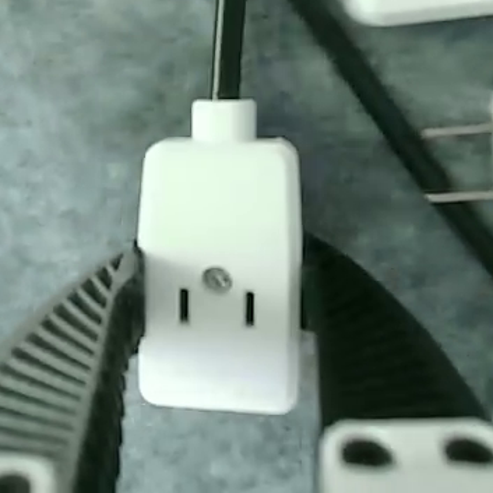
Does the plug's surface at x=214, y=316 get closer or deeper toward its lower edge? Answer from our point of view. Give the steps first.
Normal (right, down, forward): (-0.08, 0.16, -0.98)
Result: deeper

